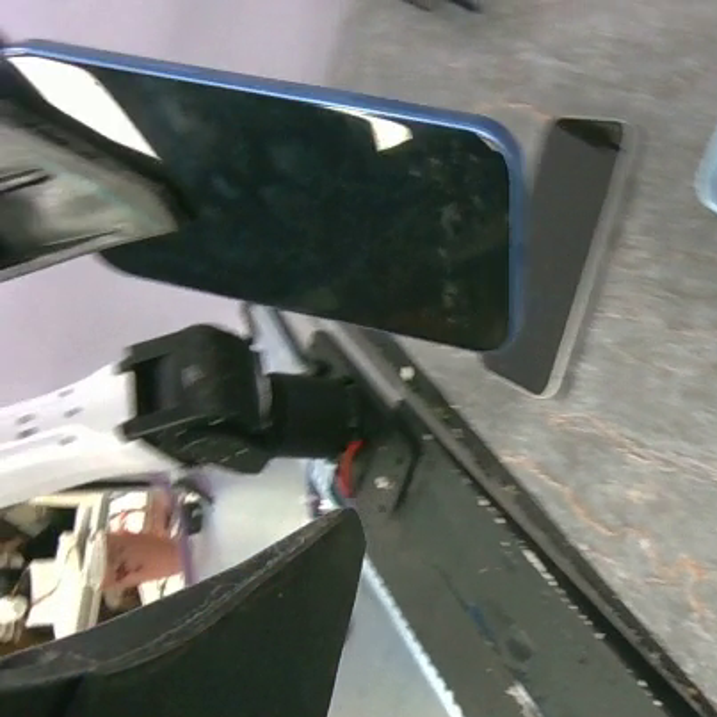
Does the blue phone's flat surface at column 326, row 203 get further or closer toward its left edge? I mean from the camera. Further
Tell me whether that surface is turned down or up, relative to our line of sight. Down
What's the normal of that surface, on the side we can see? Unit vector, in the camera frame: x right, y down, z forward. x=-0.45, y=0.58, z=-0.68
